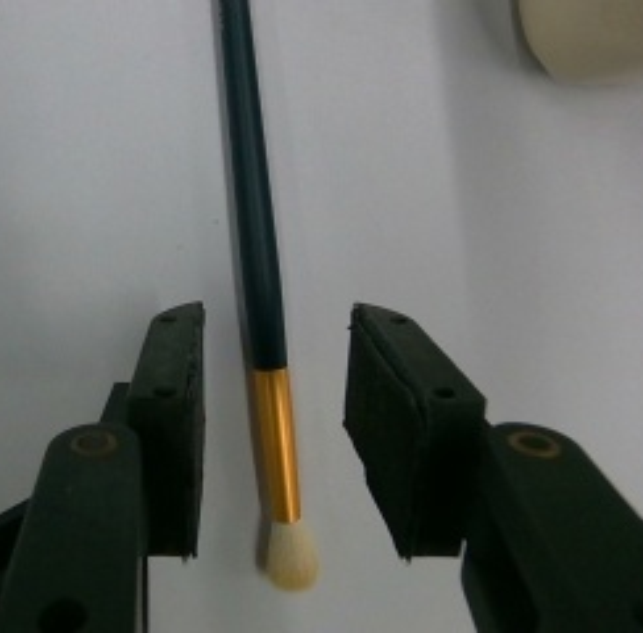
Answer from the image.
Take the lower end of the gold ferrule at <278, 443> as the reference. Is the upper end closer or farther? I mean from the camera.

Closer.

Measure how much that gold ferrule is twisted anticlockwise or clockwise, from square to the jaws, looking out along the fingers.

Anticlockwise by 7°.

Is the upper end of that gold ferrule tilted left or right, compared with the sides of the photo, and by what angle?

Left by 6°.

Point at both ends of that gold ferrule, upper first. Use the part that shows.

<269, 368> and <286, 521>

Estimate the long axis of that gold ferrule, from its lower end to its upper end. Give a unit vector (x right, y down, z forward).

(-0.10, -0.99, -0.13)

